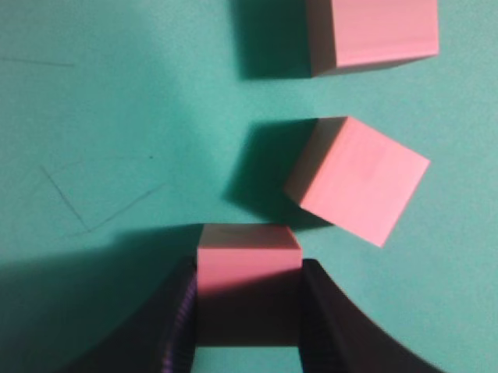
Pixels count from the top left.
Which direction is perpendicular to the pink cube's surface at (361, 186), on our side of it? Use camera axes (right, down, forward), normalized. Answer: [0.07, 0.15, -0.99]
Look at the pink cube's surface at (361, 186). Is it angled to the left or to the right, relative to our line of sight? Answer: right
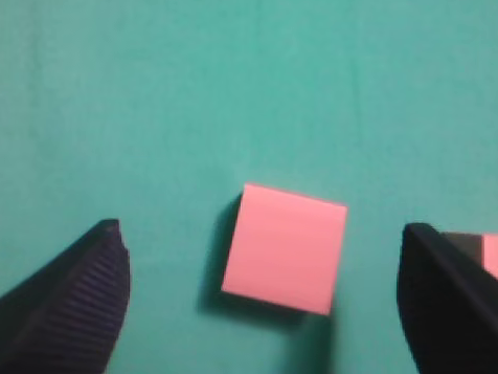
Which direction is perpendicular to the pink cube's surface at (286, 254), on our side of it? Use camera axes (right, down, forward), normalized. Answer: [0.03, -0.07, -1.00]
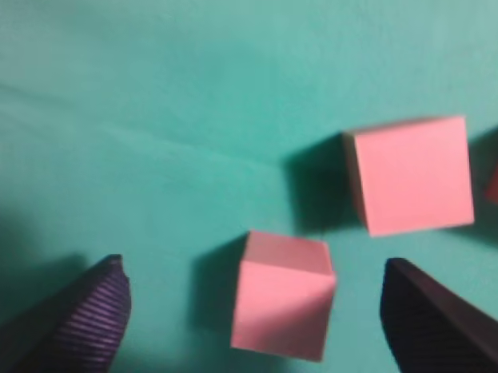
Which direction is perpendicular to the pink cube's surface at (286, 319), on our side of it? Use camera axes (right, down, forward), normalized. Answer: [-0.14, 0.14, -0.98]
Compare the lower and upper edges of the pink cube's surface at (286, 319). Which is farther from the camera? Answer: lower
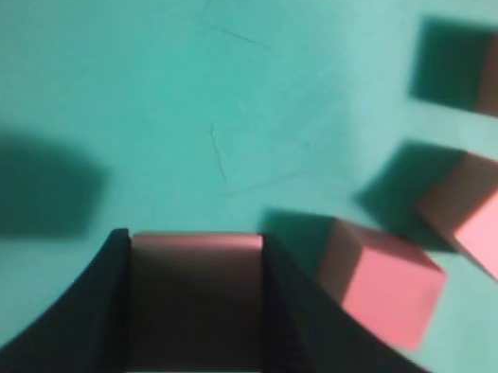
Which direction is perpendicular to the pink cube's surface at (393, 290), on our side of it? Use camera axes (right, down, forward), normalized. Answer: [-0.04, 0.34, -0.94]
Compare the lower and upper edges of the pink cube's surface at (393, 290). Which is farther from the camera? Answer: lower
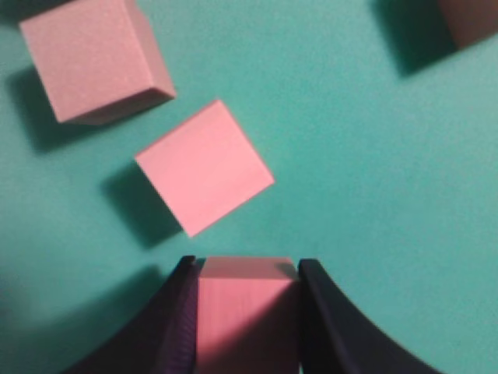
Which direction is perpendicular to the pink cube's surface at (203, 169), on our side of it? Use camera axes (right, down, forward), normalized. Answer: [-0.03, 0.07, -1.00]
